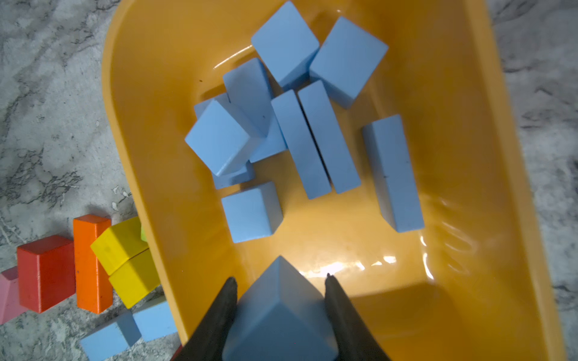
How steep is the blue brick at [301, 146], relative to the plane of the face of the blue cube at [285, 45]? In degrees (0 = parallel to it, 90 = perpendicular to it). 1°
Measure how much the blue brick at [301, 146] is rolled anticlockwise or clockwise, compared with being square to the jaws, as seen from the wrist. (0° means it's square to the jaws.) 25° anticlockwise
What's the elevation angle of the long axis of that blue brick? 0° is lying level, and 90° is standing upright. 1°
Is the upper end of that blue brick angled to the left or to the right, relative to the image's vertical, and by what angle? 21° left
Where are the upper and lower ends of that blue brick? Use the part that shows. [282, 94] and [320, 196]
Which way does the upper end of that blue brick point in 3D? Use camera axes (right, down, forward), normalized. x=-0.38, y=-0.92, z=-0.07
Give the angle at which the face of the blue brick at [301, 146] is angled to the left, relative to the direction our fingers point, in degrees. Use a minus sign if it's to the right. 11
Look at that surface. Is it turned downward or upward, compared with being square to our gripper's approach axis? Up
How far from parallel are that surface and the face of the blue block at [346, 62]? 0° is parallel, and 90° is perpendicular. 1°
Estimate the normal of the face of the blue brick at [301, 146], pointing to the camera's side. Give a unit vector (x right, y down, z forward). x=-0.14, y=0.13, z=-0.98
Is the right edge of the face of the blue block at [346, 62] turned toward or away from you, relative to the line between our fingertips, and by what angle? 11° toward
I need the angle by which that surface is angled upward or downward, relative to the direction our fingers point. 20° up
